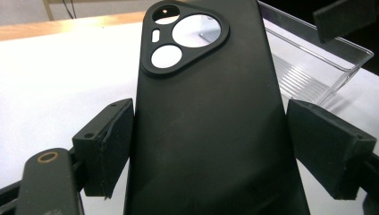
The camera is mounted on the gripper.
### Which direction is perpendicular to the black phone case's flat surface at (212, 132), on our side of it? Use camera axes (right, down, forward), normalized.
(-0.08, -0.35, -0.93)

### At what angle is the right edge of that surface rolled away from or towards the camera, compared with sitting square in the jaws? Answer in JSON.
{"direction": "towards", "degrees": 5}

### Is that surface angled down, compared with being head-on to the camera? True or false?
false

